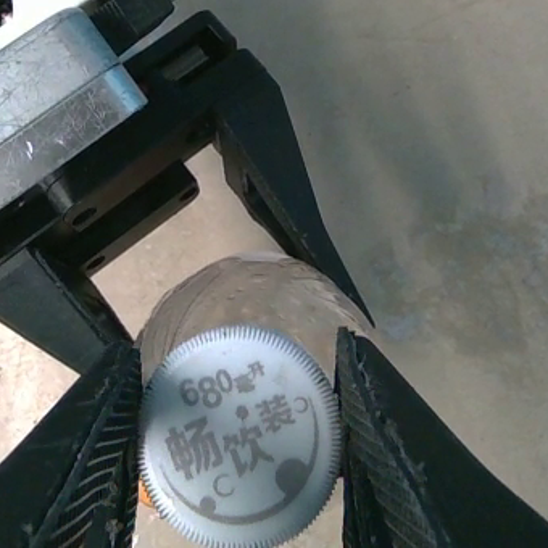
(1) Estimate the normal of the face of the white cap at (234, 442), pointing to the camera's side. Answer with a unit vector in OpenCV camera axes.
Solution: [0.04, -0.02, -1.00]
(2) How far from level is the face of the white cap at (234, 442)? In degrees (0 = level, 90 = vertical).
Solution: 5°.
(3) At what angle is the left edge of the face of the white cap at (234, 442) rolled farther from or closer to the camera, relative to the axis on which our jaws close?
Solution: 0°.
